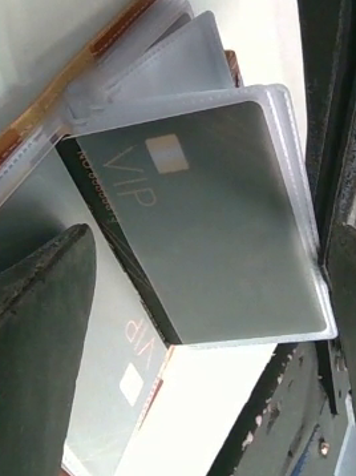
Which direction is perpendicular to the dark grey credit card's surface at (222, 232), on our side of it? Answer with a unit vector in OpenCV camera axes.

[-0.18, 0.66, -0.73]

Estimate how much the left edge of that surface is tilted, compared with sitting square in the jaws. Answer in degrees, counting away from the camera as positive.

7

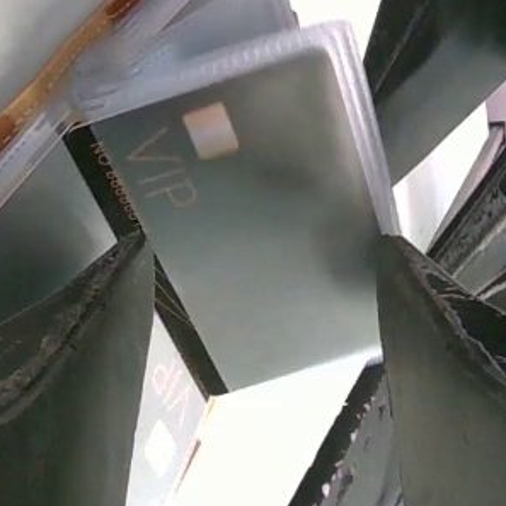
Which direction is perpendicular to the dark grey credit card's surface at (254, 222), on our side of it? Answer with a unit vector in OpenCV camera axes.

[0.05, 0.60, -0.80]

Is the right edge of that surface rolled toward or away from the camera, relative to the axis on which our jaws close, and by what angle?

Away by 4 degrees.

